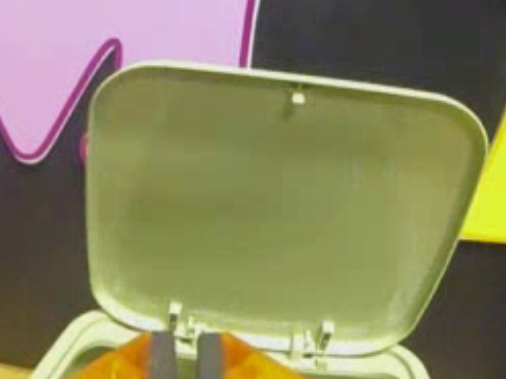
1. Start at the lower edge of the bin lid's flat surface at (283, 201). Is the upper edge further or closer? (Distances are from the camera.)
closer
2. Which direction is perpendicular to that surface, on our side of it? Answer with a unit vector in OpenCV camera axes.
(-0.05, 0.54, -0.84)
